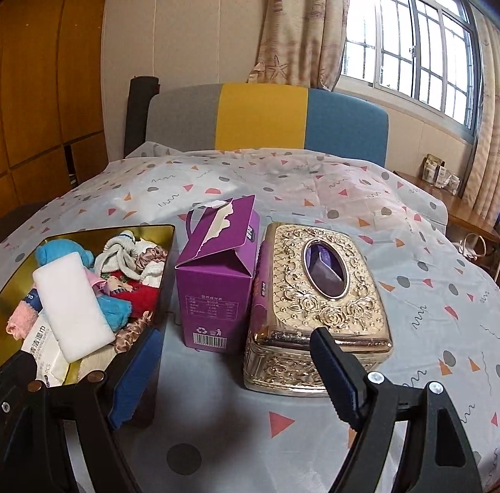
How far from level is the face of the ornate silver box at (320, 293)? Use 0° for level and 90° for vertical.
1 degree

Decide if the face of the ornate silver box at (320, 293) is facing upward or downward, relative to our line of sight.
up

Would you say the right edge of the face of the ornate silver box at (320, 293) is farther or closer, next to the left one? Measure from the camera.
farther

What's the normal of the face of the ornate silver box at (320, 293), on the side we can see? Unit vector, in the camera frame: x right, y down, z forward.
(0.09, -0.81, -0.58)

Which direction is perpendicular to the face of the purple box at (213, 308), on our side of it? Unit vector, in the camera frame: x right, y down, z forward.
(-0.04, 0.55, -0.83)

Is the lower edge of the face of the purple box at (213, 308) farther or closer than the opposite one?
farther

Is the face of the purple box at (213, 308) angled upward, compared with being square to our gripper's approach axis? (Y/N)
N

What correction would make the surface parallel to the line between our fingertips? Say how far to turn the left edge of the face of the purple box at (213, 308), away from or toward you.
turn it 5 degrees toward me

